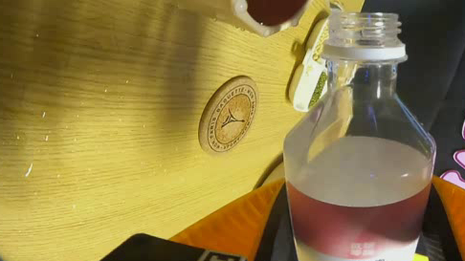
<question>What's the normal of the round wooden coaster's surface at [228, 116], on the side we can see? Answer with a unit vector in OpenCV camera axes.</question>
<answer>[0.77, 0.32, -0.56]</answer>
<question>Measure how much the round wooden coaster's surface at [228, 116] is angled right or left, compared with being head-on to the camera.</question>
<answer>Right by 52°.</answer>
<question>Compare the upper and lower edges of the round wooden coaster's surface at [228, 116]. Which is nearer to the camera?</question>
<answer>Upper.</answer>
